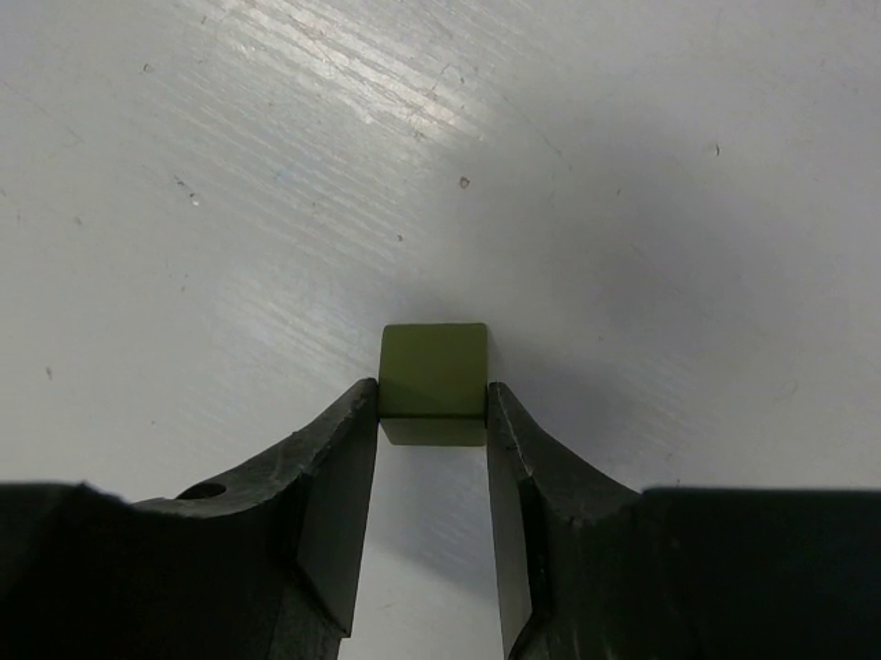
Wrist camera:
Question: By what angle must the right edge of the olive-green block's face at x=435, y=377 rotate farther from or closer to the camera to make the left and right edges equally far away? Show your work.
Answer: Normal (right, down, forward): (-0.05, -0.28, -0.96)
Result: turn it farther from the camera by 3°

